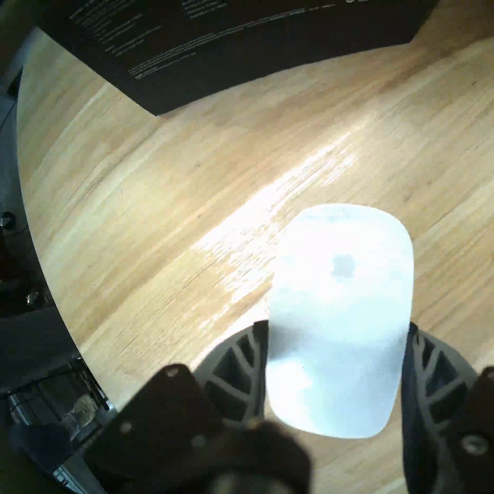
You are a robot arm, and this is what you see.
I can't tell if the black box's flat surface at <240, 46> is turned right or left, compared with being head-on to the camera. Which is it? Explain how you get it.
Normal (right, down, forward): x=0.31, y=0.95, z=-0.06
Result: right

